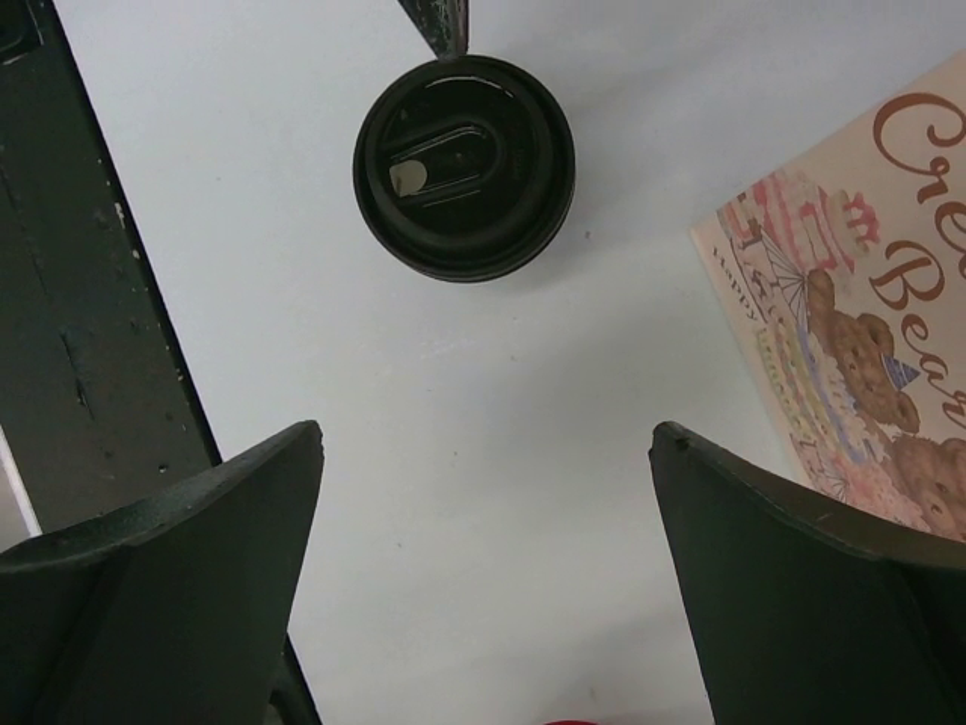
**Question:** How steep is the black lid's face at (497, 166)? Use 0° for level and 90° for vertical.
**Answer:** 3 degrees

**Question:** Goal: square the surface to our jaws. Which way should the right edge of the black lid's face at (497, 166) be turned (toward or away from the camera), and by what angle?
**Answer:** turn it away from the camera by 5 degrees

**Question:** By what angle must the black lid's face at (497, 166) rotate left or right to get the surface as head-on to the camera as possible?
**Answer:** turn it right by 5 degrees

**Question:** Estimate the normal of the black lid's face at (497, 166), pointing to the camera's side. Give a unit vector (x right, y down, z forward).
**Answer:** [-0.11, 0.01, -0.99]

